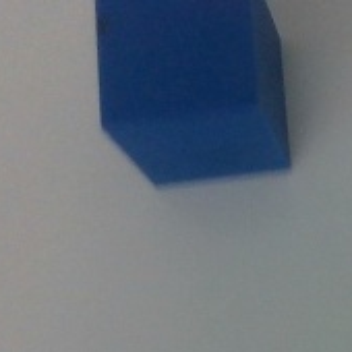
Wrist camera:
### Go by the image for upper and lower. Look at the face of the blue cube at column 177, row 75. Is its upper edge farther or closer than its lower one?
farther

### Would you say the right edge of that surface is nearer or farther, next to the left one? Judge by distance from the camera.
nearer

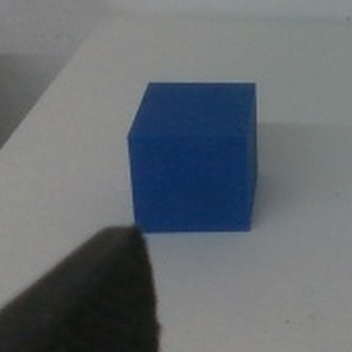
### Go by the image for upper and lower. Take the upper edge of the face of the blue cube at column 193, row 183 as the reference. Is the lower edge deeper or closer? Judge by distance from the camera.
deeper

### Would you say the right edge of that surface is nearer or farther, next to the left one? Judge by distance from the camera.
nearer

